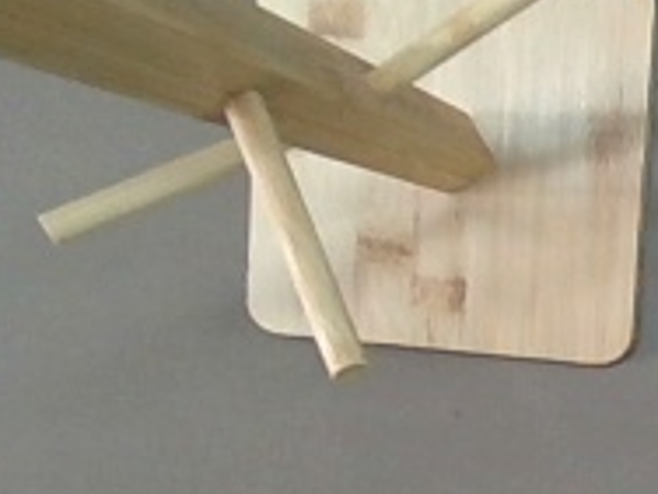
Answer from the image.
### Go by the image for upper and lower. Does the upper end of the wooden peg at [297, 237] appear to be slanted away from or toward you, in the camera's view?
away

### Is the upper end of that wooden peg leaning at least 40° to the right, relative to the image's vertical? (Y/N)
N

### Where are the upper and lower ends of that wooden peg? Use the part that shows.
[240, 94] and [351, 372]

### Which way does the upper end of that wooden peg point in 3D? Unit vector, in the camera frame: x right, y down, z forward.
[-0.29, -0.84, 0.46]

